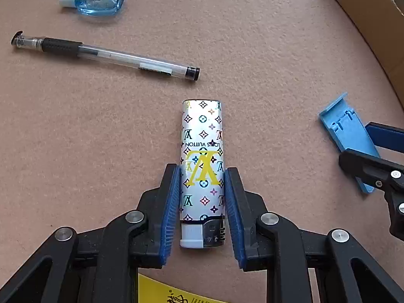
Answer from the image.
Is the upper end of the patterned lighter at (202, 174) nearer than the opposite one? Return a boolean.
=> false
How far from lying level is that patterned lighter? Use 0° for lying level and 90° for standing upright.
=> 0°
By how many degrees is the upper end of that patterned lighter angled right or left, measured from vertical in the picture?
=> 0°
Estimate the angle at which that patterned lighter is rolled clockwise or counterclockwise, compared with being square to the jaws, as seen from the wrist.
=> 0°
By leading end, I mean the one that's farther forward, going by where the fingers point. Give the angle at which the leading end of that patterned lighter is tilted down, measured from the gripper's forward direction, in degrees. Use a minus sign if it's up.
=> -51
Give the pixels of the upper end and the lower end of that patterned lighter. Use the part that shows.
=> (202, 100) and (201, 248)
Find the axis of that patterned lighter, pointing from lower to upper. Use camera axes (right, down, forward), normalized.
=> (0.01, -0.97, 0.23)
